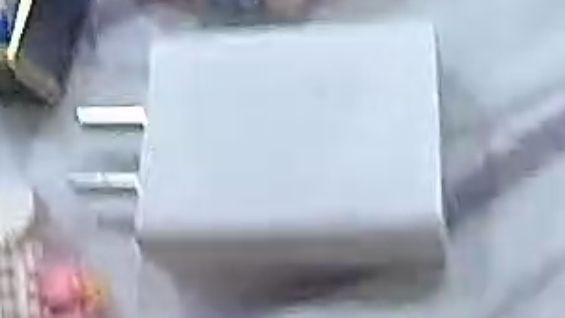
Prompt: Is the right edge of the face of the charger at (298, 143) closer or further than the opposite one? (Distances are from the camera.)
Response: Closer.

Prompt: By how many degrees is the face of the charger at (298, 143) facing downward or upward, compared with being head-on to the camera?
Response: Up by 20°.

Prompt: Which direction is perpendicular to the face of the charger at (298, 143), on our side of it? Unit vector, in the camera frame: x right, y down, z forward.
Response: (-0.16, -0.32, -0.93)

